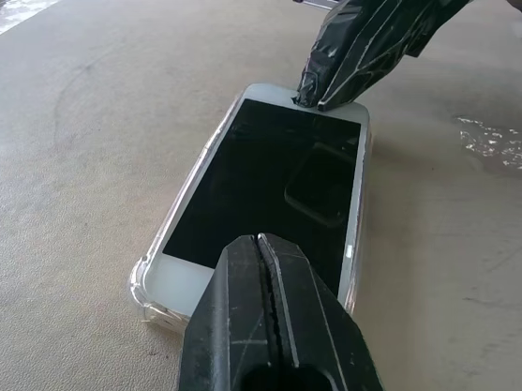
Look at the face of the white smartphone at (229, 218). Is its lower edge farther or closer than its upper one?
Closer.
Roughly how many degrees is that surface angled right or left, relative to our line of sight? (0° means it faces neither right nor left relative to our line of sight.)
6 degrees right.
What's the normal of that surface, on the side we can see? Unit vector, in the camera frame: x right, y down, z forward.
(0.15, -0.69, -0.71)
